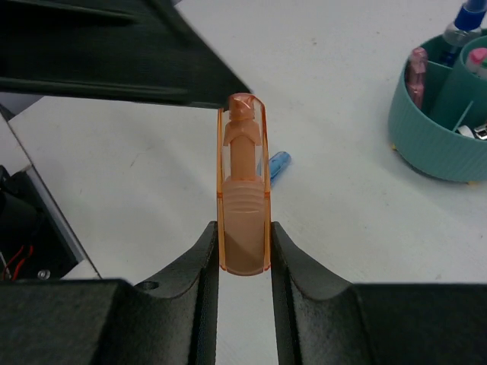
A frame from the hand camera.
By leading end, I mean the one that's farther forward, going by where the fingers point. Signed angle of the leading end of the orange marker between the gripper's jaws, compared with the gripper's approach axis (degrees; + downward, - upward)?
-53
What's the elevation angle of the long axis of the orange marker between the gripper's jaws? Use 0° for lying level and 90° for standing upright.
40 degrees
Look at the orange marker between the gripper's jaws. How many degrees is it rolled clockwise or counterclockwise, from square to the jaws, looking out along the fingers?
1 degree CCW
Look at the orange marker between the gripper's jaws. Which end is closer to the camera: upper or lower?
upper
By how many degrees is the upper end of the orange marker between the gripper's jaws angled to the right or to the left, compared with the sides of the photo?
1 degree left
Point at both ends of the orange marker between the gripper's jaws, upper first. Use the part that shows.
(240, 93) and (244, 275)
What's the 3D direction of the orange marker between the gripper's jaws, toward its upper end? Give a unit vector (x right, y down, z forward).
x=-0.02, y=-0.98, z=-0.21
